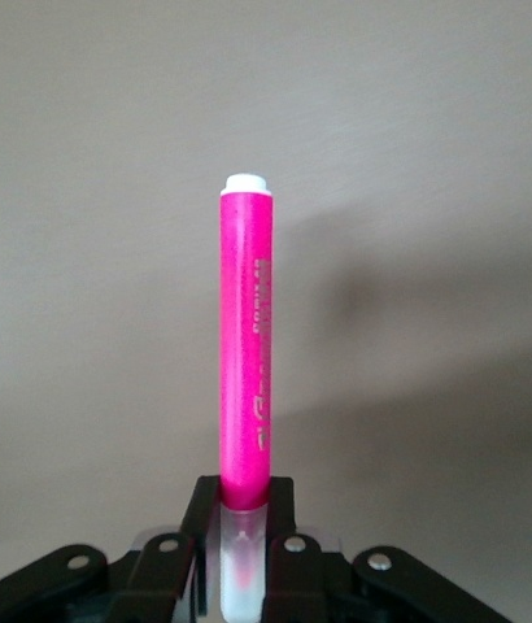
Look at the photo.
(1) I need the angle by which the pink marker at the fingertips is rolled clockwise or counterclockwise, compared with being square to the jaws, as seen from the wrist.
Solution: clockwise by 2 degrees
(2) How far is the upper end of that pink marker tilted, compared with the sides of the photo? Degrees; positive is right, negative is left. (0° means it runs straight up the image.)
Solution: 0
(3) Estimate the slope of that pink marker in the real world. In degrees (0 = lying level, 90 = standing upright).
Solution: 7 degrees
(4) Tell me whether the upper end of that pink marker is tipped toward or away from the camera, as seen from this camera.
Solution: toward the camera
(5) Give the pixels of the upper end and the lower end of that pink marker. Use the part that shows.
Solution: (246, 174) and (244, 510)
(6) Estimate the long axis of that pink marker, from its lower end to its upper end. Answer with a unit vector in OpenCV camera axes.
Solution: x=0.01, y=-0.99, z=-0.12
